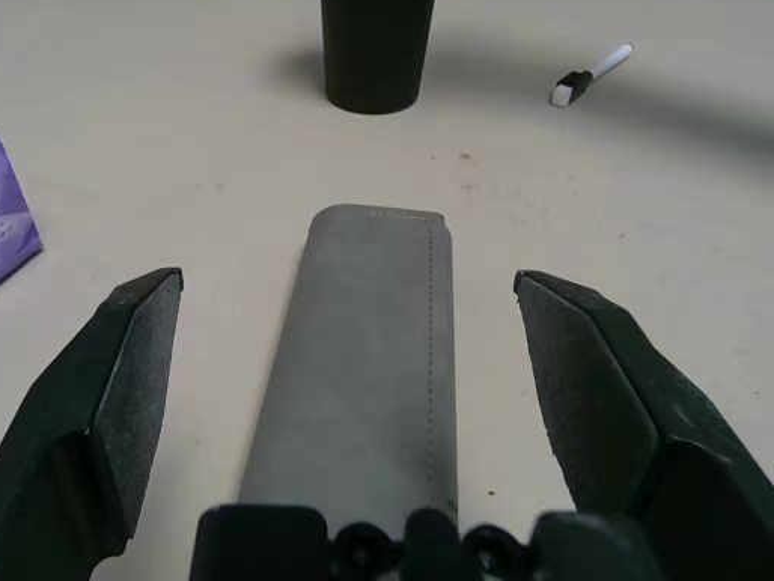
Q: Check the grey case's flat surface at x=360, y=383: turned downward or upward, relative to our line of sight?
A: Up.
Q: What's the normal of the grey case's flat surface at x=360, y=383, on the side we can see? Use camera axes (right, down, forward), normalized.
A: x=0.06, y=-0.70, z=-0.71
